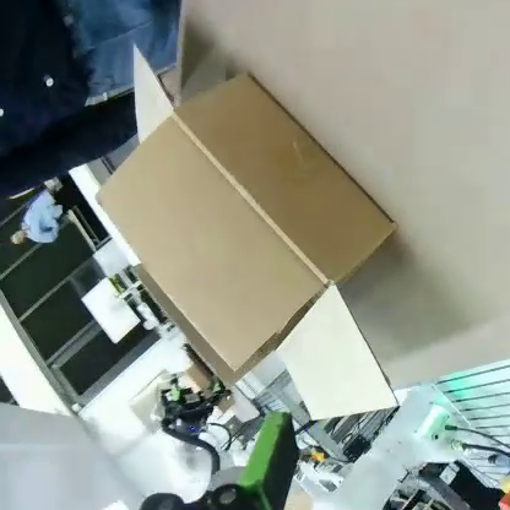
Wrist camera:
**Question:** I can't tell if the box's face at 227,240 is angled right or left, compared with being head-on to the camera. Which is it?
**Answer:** Left.

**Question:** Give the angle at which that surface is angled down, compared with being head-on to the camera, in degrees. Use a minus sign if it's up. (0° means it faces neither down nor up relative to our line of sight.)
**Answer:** -13

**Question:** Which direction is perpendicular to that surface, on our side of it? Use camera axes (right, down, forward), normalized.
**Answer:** (-0.11, -0.19, -0.97)

